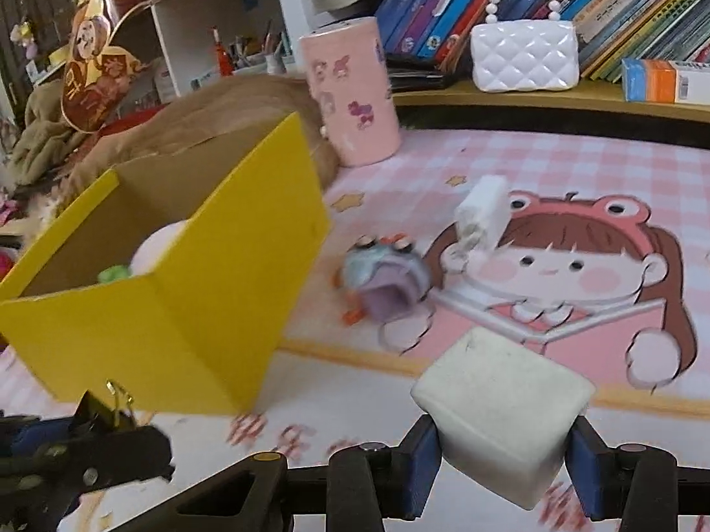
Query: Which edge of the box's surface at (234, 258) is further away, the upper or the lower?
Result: Upper.
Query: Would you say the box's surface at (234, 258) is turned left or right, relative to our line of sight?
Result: Right.
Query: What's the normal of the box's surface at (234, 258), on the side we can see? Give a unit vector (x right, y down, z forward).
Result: (0.93, -0.07, -0.36)
